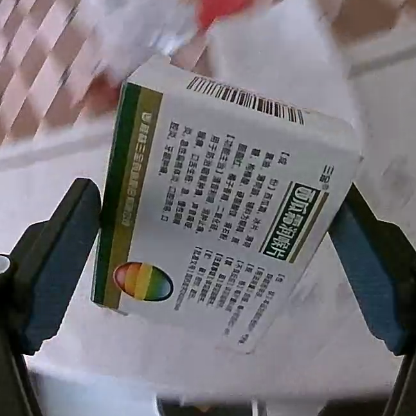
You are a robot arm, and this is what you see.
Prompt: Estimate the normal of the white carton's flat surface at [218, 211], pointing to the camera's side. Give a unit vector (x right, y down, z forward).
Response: [-0.15, 0.49, -0.86]

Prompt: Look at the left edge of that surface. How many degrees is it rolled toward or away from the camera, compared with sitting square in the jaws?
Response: away by 8 deg

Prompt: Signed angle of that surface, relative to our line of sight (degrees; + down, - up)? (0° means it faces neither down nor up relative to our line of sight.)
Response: 30

